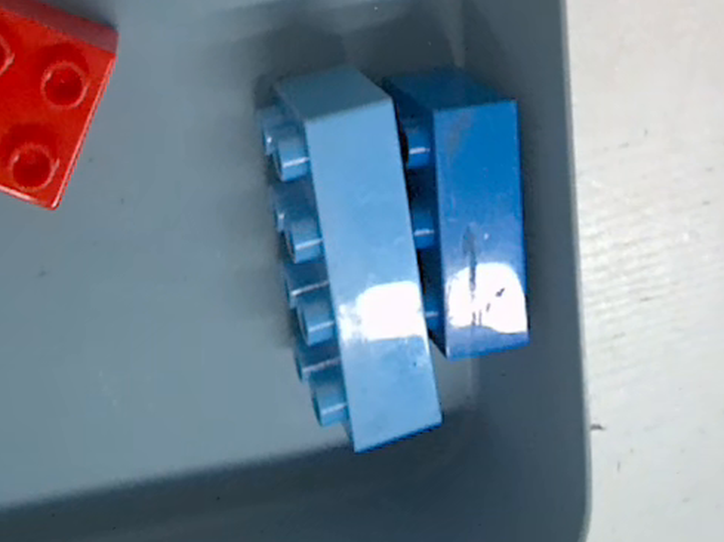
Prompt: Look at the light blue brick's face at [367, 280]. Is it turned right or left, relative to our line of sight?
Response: Right

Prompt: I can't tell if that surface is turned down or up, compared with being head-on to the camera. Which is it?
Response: Down

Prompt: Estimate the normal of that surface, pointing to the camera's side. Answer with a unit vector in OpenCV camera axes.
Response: (0.23, 0.37, -0.90)

